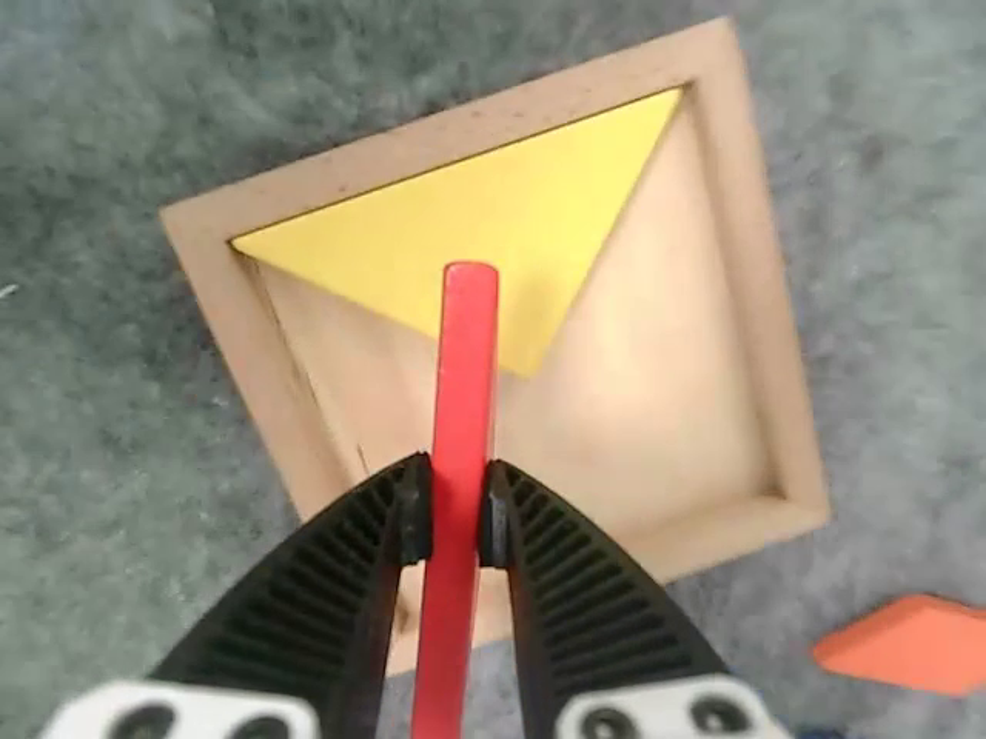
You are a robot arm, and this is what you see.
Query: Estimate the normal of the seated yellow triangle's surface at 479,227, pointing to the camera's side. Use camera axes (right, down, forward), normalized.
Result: [0.07, 0.29, -0.96]
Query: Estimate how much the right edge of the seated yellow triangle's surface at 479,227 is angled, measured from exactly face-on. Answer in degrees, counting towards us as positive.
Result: -3
